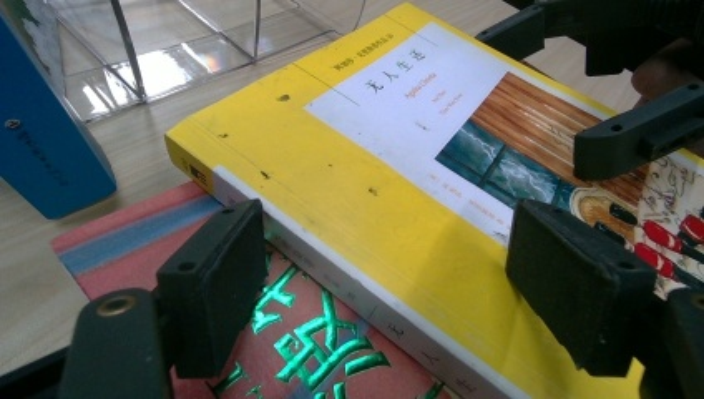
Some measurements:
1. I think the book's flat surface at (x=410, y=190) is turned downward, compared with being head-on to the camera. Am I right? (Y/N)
N
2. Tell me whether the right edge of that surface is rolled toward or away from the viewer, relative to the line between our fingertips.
Away.
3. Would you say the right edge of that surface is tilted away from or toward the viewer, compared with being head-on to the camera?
Away.
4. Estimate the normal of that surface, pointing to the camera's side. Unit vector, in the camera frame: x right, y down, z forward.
x=0.19, y=-0.58, z=-0.79
